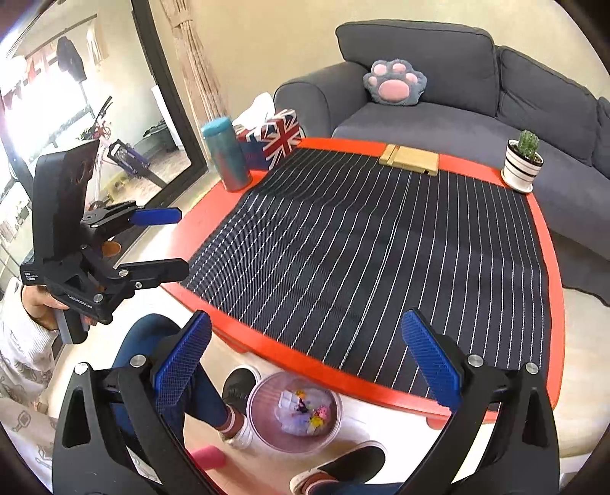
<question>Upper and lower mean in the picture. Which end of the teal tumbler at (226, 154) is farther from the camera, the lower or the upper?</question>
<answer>The lower end.</answer>
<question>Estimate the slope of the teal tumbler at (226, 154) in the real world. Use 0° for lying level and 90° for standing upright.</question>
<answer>90 deg.</answer>
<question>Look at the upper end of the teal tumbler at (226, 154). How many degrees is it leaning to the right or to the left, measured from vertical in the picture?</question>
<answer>22 deg to the left.</answer>
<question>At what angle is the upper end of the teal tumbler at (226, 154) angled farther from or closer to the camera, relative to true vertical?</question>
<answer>0 deg.</answer>
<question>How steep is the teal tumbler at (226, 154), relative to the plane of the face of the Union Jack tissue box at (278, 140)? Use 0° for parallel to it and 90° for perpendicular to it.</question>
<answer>0 deg.</answer>
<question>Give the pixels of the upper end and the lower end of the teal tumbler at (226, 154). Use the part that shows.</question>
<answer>(212, 120) and (240, 189)</answer>
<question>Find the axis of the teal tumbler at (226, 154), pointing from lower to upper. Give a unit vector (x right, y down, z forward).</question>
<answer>x=-0.18, y=-0.64, z=-0.74</answer>
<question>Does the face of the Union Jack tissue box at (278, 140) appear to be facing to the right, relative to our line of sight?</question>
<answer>Yes.</answer>
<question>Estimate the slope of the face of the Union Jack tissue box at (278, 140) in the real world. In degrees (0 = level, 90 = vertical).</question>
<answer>90 deg.</answer>
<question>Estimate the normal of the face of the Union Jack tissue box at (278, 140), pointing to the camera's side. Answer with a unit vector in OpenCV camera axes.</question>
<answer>x=0.87, y=0.25, z=-0.43</answer>
